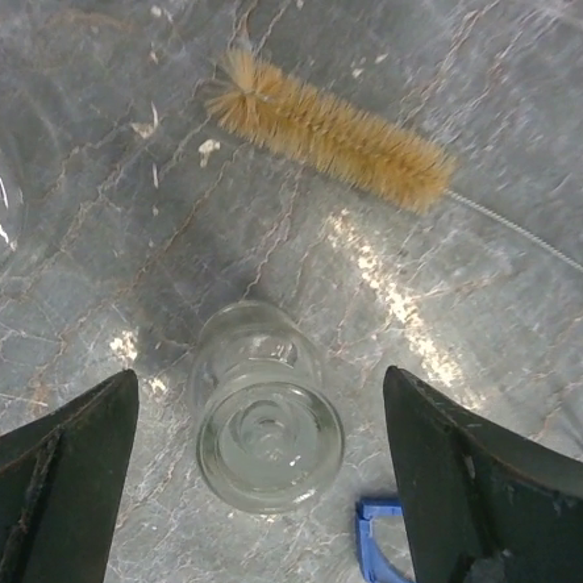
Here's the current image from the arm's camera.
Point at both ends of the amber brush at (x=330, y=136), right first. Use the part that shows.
(x=445, y=189) and (x=213, y=83)
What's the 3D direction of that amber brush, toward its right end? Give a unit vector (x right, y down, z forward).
(0.90, 0.34, 0.26)
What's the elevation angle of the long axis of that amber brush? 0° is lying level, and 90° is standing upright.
5 deg.
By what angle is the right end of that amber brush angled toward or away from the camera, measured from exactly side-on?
Away from the camera by 13 deg.
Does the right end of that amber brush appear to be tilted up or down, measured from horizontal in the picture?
Down.
